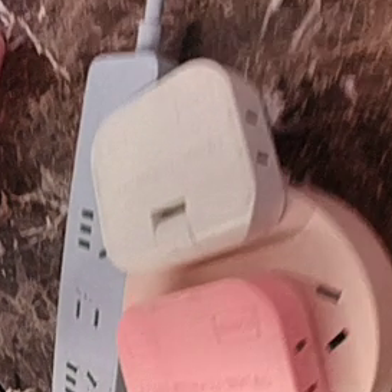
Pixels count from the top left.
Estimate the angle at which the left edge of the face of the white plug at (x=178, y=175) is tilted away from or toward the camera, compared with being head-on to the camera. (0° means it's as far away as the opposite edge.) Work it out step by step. Normal (right, down, forward): x=-0.63, y=-0.04, z=-0.78
Result: away from the camera by 41°
